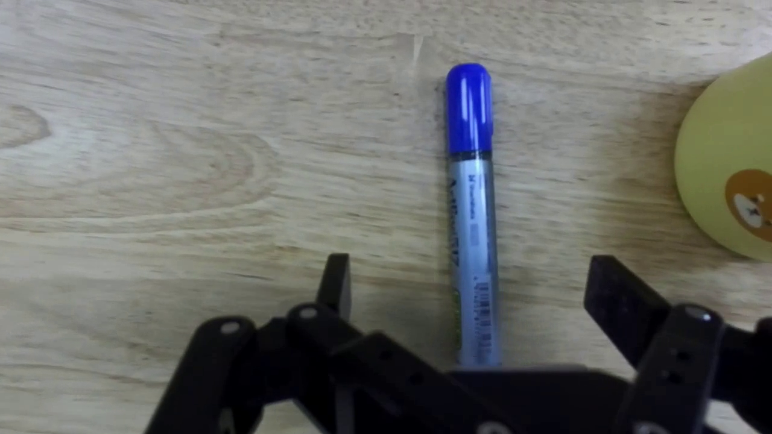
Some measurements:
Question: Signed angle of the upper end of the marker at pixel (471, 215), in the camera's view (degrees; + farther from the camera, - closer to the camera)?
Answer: 0

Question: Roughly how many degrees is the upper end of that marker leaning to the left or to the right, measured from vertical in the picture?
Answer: 2° left

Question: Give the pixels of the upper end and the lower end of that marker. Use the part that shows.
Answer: (465, 63) and (478, 367)

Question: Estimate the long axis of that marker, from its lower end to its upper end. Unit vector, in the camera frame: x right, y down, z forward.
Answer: (-0.04, -1.00, 0.01)

